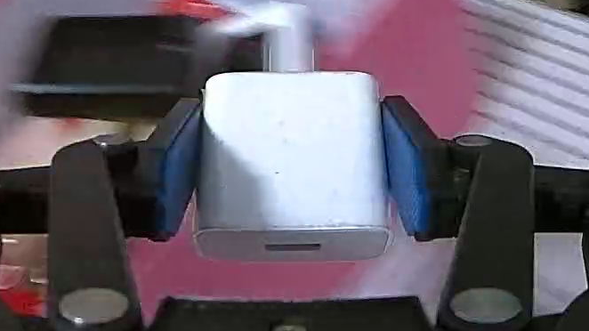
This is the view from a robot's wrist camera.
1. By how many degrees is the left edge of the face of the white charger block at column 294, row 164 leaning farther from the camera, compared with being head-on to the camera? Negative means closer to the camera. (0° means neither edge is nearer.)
3
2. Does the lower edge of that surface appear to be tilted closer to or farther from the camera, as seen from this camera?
closer to the camera
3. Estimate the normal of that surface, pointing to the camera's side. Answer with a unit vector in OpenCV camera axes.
[-0.06, -0.35, -0.94]
